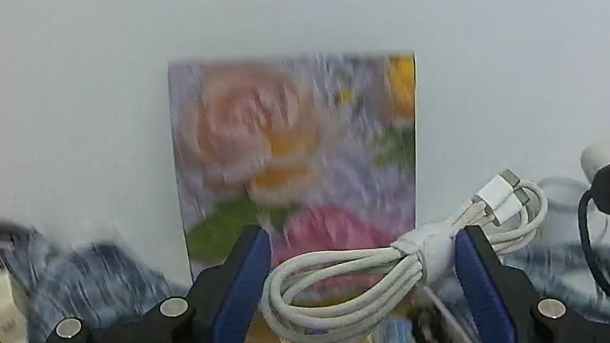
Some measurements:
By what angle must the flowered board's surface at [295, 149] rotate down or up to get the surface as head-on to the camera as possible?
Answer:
Turn it up by 9 degrees.
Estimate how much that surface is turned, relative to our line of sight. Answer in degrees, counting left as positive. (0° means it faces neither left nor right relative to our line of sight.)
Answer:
-2
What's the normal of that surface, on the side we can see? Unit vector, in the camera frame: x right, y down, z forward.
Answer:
[0.06, 0.21, -0.98]
